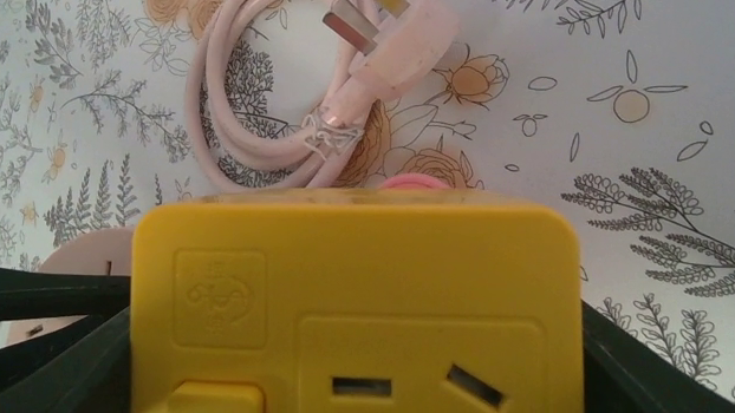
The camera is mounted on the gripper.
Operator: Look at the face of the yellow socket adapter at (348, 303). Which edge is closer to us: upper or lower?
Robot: Upper
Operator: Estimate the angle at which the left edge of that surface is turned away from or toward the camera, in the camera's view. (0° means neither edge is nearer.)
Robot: Away by 8 deg
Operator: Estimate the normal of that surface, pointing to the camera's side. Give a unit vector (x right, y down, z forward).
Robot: x=-0.10, y=0.13, z=-0.99
